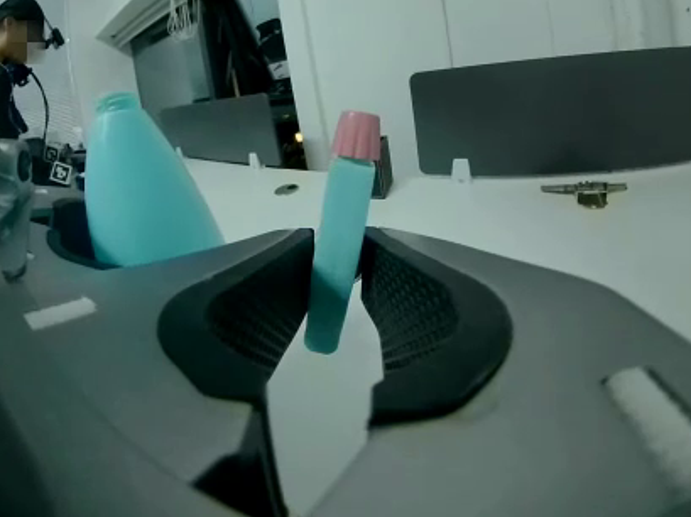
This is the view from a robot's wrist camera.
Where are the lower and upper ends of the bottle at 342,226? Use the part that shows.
317,352 and 362,112
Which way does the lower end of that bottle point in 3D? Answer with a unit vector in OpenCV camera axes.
[-0.17, 0.84, 0.52]
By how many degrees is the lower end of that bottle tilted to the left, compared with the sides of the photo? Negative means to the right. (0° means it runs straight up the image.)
11
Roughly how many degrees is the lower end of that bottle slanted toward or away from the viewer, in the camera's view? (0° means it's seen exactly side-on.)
Away from the viewer by 31°.
